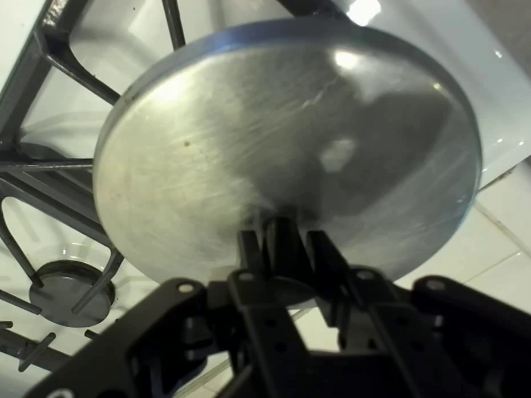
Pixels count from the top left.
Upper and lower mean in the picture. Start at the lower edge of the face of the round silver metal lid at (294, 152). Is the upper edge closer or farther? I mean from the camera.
Closer
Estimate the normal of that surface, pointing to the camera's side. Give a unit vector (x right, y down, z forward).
(0.06, 0.66, -0.75)
